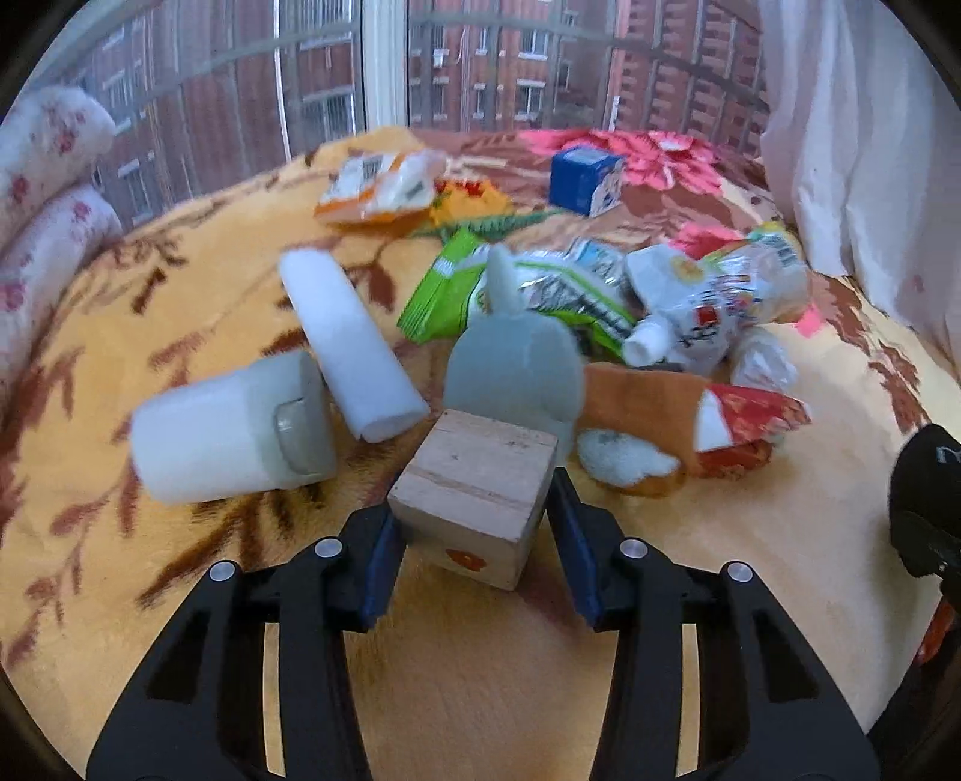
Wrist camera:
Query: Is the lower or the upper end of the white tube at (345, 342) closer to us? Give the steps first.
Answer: Ends: lower (396, 436); upper (299, 245)
Axis, upper to lower (right, down, forward): (0.55, 0.74, -0.38)
Result: Lower
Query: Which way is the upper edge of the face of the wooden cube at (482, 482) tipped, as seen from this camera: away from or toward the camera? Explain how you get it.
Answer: Normal (right, down, forward): (-0.03, -0.74, -0.67)
Result: Away
